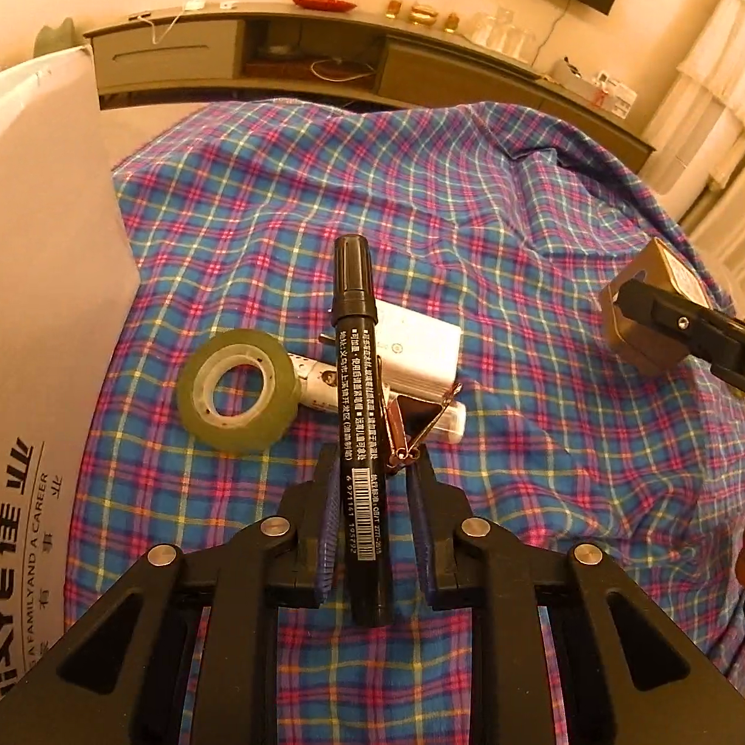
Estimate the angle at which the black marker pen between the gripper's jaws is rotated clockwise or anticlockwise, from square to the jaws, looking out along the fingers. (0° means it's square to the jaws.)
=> anticlockwise by 4°
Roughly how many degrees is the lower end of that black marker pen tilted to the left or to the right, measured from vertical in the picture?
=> right by 3°
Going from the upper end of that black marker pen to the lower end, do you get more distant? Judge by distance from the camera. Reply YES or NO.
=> NO
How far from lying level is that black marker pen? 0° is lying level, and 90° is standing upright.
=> 9°
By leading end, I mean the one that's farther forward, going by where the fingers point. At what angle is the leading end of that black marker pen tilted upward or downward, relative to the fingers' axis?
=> up by 53°
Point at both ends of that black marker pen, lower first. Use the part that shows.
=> (x=373, y=626) and (x=351, y=234)
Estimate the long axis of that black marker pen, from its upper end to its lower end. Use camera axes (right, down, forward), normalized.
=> (0.06, 0.94, -0.33)
